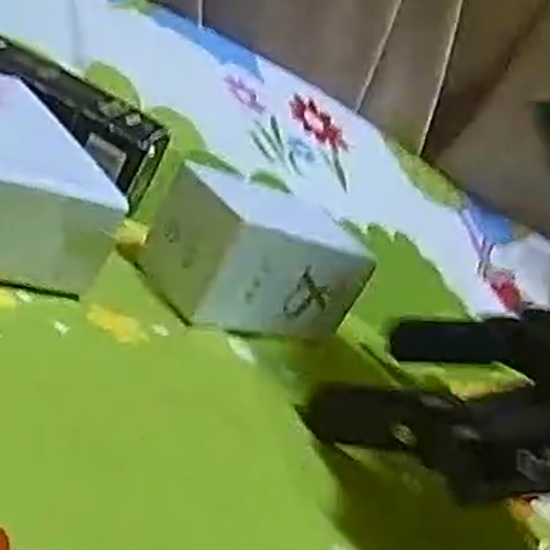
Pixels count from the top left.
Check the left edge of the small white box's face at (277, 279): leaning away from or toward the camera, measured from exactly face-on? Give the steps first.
Normal (right, down, forward): [0.58, 0.58, -0.58]
Result: Toward.
